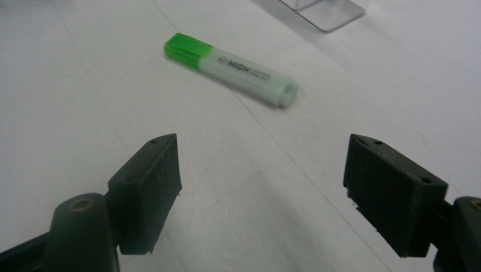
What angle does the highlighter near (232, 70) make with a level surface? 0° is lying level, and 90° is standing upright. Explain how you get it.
Ends: right (294, 96); left (165, 42)
Axis, left to right (right, down, forward): [0.85, 0.43, -0.29]
Up: [-0.03, -0.49, -0.87]
Result: 1°.

